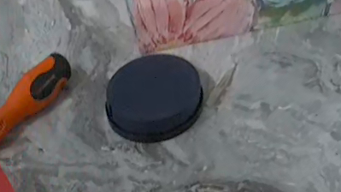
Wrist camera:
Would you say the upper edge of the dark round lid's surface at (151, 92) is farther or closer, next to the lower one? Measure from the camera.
farther
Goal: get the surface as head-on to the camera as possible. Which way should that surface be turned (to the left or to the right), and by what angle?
turn it 6° right
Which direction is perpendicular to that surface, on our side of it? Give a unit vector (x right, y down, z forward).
x=-0.05, y=-0.72, z=-0.70
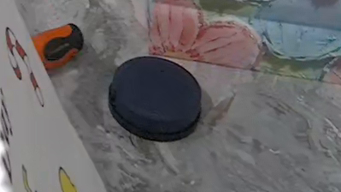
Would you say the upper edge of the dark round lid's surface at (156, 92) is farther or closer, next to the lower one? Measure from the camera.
farther
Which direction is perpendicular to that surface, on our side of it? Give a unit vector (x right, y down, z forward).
x=0.17, y=-0.69, z=-0.71
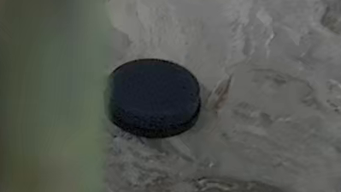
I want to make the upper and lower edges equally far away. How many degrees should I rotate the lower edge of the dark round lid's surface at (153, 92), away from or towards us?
turn it 47° away from us
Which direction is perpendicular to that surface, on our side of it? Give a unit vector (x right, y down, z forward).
x=0.12, y=-0.73, z=-0.68
